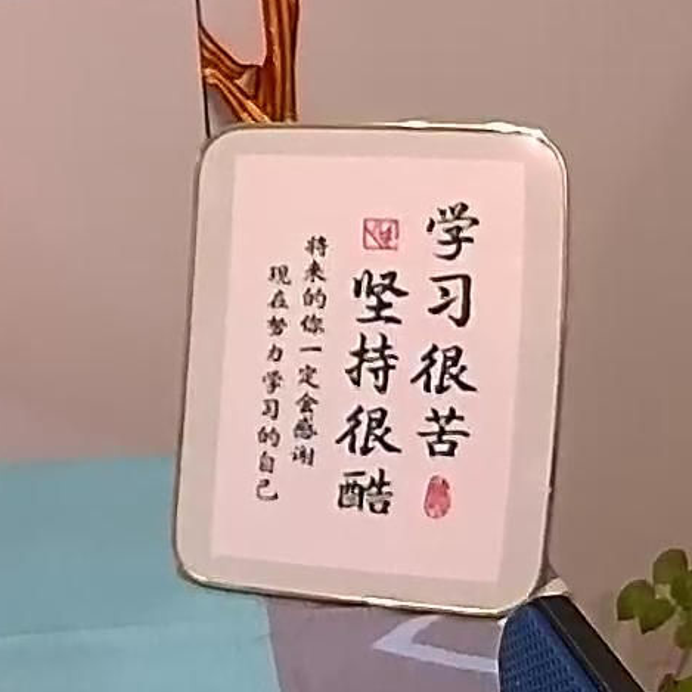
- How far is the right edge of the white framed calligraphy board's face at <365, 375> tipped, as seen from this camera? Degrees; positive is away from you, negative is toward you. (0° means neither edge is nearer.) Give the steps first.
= Normal (right, down, forward): [-0.13, -0.04, -0.99]
Result: -6
